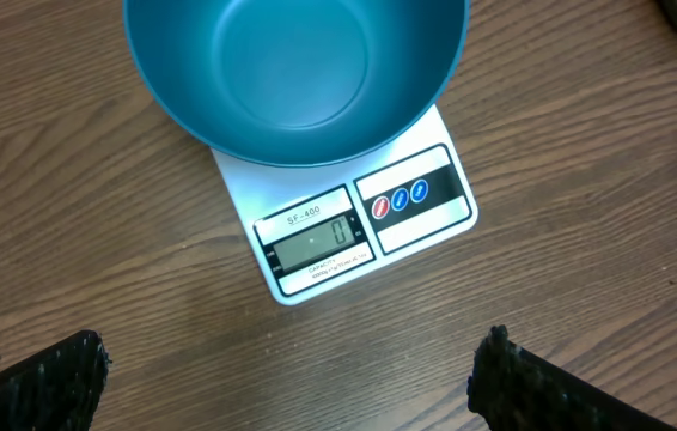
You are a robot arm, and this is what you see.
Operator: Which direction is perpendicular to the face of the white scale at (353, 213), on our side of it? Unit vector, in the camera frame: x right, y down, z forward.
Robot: (0.15, 0.03, -0.99)
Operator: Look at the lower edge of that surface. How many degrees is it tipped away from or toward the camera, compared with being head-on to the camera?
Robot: 2° away.
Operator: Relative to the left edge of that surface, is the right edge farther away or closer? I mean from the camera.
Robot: Farther away.
